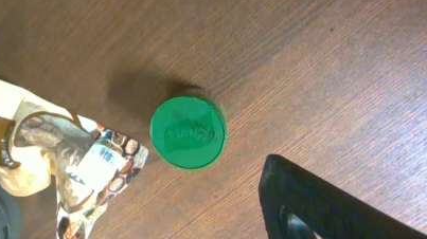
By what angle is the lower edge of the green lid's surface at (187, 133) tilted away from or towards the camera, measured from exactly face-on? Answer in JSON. {"direction": "away", "degrees": 12}
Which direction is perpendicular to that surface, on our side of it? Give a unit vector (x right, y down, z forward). x=-0.03, y=0.17, z=-0.99
